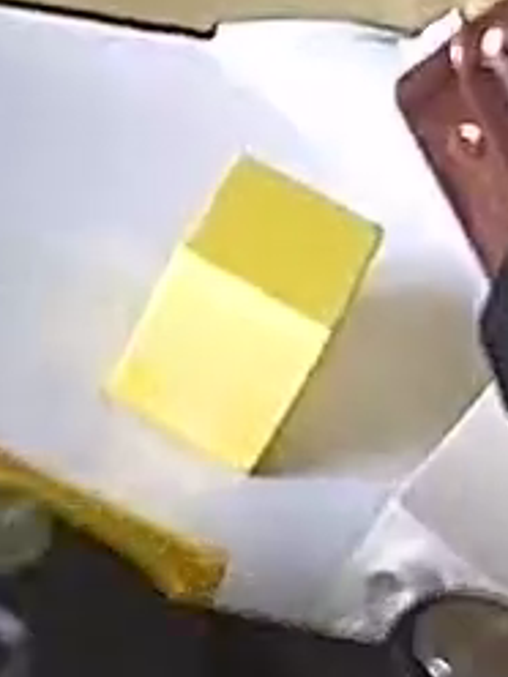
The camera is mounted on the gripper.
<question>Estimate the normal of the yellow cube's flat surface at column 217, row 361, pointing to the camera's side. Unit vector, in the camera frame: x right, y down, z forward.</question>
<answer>[-0.30, 0.50, -0.81]</answer>
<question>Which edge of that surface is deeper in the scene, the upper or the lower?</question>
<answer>lower</answer>
